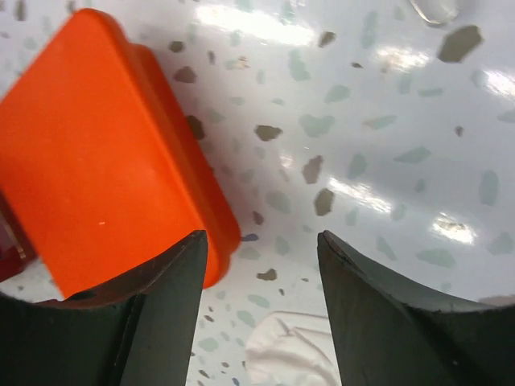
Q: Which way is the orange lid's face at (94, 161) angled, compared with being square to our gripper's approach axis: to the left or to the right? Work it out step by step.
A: Normal (right, down, forward): x=-0.47, y=0.25, z=-0.84
Fingers: x=0.01, y=-0.76, z=0.65
Result: to the left
